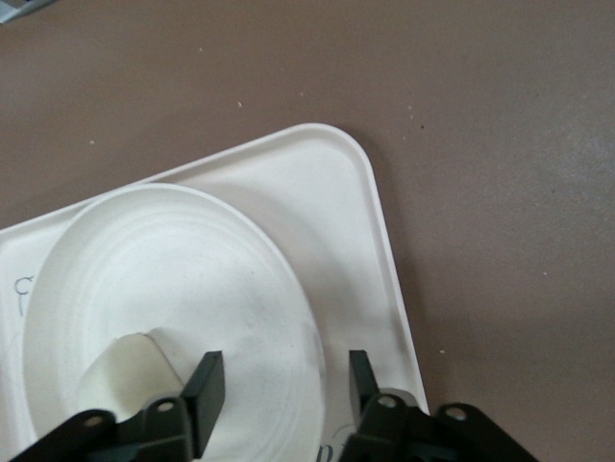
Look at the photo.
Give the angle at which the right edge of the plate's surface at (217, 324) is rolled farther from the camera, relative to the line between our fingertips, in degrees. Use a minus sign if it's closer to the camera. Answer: -19
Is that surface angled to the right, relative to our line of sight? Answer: no
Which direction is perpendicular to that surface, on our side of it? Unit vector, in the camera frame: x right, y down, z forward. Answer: (-0.32, -0.03, -0.95)
